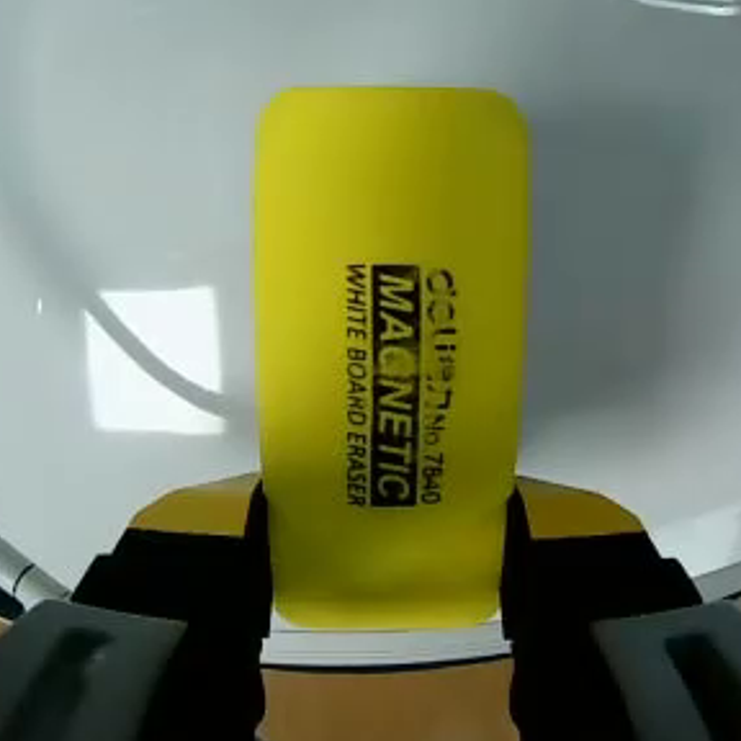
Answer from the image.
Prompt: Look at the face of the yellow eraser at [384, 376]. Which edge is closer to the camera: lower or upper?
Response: The upper edge

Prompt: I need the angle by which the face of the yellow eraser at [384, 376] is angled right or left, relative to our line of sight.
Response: Right by 2°

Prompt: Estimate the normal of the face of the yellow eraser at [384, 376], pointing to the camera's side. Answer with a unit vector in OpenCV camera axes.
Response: [0.01, 0.25, -0.97]

